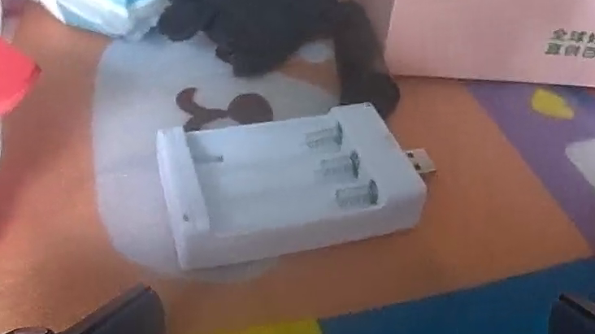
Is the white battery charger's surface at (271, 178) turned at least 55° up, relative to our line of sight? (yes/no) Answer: no
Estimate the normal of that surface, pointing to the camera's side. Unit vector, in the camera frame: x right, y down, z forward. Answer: [0.01, -0.72, -0.69]
